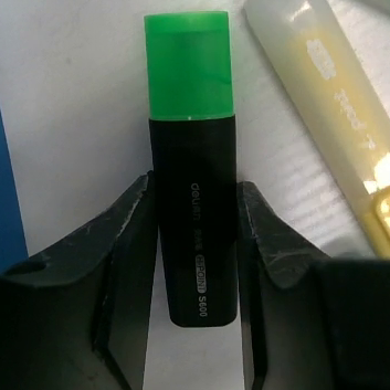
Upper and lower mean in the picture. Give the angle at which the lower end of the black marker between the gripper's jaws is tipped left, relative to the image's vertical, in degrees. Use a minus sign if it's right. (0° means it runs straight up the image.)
-1

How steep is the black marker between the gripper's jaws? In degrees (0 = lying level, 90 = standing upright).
1 deg

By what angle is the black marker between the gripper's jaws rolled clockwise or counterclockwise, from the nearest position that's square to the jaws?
1 deg counterclockwise

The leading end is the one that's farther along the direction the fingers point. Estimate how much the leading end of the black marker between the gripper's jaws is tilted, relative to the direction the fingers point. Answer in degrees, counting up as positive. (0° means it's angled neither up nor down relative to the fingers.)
50

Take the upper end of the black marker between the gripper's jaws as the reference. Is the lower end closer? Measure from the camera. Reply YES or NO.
NO

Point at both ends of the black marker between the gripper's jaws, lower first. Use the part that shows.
(200, 326) and (192, 12)

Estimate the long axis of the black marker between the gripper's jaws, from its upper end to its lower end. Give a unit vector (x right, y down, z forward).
(0.03, 0.95, 0.31)

